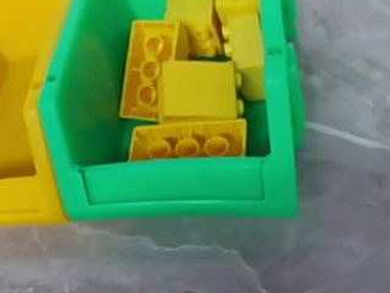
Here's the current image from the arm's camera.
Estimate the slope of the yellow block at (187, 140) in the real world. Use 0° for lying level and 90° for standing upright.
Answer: 3°.
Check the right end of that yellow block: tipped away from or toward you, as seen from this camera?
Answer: Toward.
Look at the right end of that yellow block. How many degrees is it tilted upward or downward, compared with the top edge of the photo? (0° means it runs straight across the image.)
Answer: 2° up.
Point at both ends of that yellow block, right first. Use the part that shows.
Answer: (247, 138) and (128, 143)
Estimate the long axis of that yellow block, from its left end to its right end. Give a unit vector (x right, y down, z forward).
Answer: [0.97, -0.05, -0.25]
